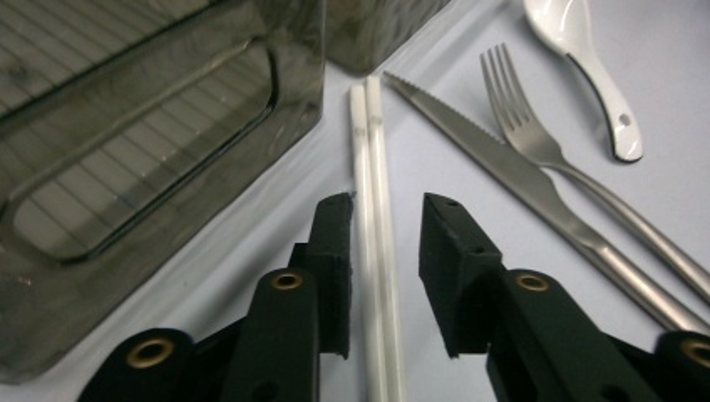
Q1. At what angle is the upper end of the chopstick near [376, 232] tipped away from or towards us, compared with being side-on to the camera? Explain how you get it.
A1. Ends: upper [366, 76]; lower [387, 401]
Axis, lower to upper (right, down, forward): x=-0.03, y=-0.88, z=0.46
Result: Away by 27°

